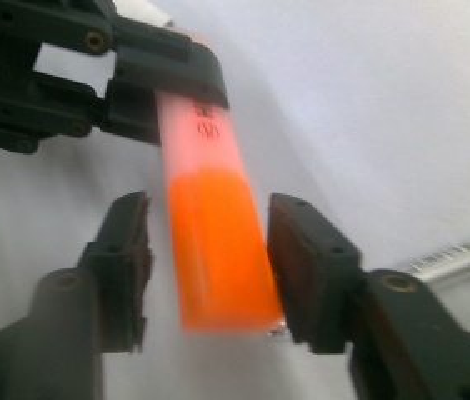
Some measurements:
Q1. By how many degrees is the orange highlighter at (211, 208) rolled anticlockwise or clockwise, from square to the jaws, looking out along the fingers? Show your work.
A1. Ends: upper (186, 85); lower (237, 335)
Axis, lower to upper (right, down, forward): [-0.21, -0.89, 0.42]
Fingers: [-0.16, -0.31, 0.94]
Result: Anticlockwise by 11 deg.

